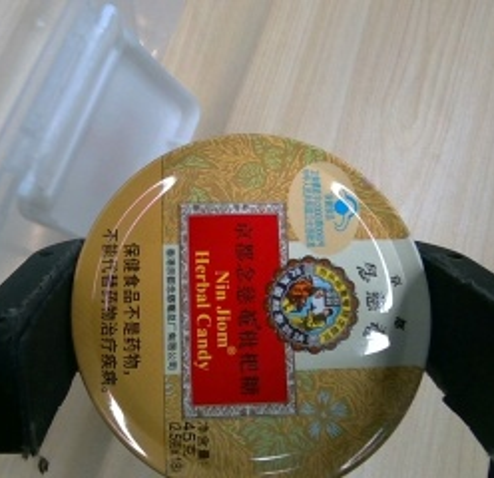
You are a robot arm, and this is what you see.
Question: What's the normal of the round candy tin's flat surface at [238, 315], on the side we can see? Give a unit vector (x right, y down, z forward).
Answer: [0.10, -0.13, -0.99]

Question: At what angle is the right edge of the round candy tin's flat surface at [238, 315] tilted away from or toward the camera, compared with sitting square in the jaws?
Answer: 1° away.

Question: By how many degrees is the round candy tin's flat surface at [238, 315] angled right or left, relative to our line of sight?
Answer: 5° right.

